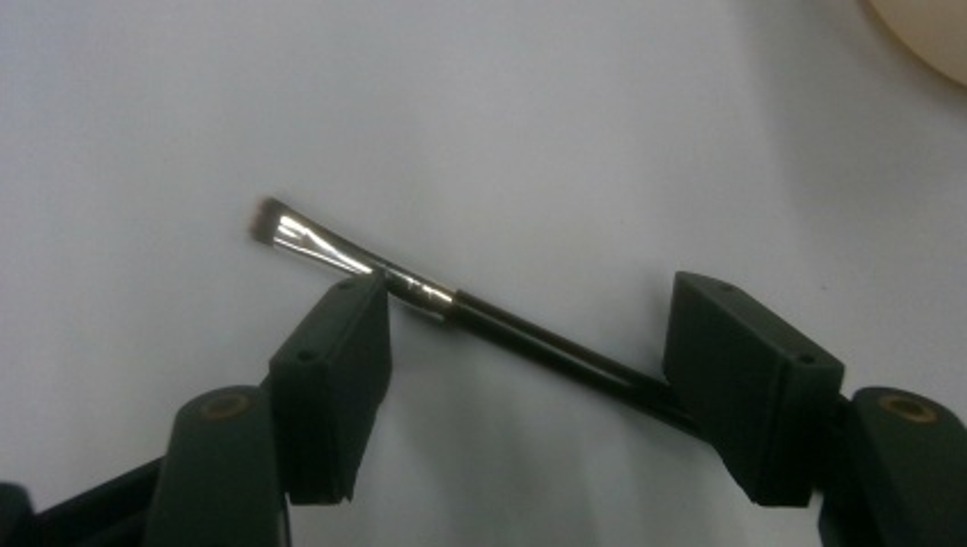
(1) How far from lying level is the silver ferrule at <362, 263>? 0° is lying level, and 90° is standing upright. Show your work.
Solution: Ends: right <451, 304>; left <266, 219>
Axis, left to right (right, down, forward): x=0.91, y=0.41, z=-0.06
Up: x=0.00, y=-0.12, z=-0.99
Result: 1 deg
